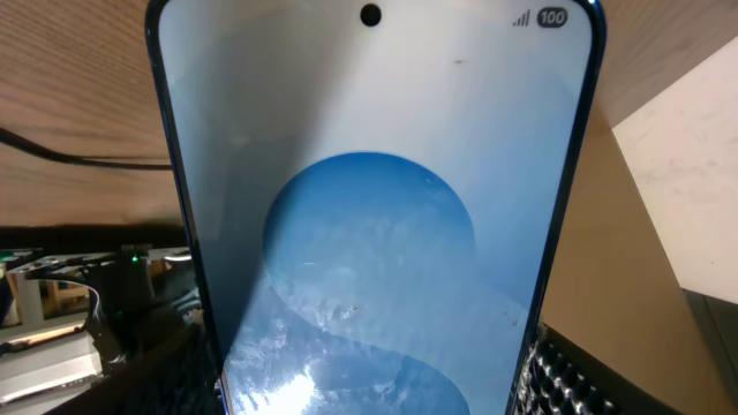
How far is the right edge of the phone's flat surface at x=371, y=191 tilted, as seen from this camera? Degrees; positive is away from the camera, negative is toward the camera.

-2

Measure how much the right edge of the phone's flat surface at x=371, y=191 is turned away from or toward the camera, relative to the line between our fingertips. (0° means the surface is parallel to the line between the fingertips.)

toward by 2°

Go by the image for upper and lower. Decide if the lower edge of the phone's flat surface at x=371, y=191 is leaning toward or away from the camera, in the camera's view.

away

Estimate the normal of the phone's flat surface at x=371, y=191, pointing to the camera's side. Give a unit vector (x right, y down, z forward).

x=-0.04, y=0.40, z=-0.92

